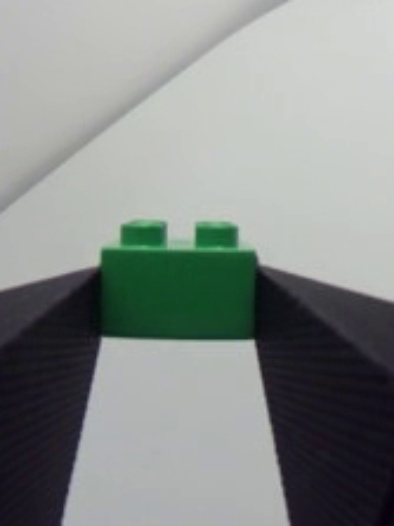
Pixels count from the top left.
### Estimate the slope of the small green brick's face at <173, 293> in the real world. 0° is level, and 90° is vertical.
60°

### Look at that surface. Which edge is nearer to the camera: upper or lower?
the upper edge

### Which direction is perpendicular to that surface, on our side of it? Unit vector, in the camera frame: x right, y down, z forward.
(0.03, 0.22, -0.98)

